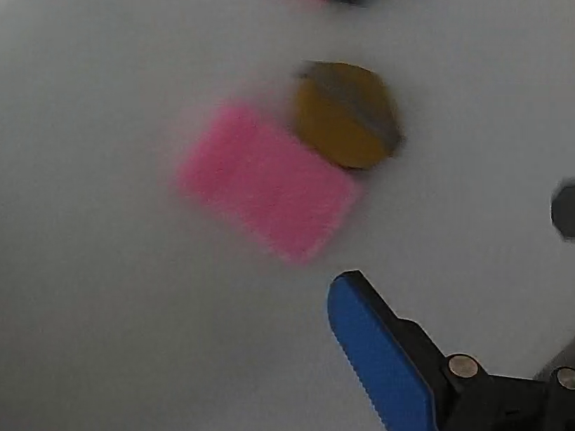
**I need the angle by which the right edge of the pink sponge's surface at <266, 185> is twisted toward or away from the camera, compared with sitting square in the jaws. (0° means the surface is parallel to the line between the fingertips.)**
6 degrees toward the camera

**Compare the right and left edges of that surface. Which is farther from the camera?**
the right edge

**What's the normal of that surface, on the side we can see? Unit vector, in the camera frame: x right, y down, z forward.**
(0.23, 0.08, -0.97)

